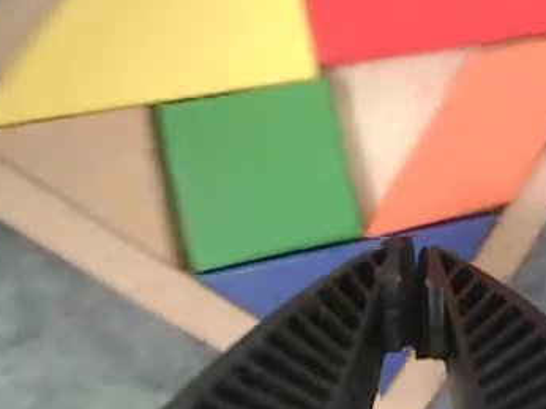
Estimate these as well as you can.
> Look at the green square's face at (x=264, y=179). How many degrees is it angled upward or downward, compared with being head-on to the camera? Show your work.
Normal (right, down, forward): x=-0.03, y=0.07, z=-1.00
Result: down by 2°
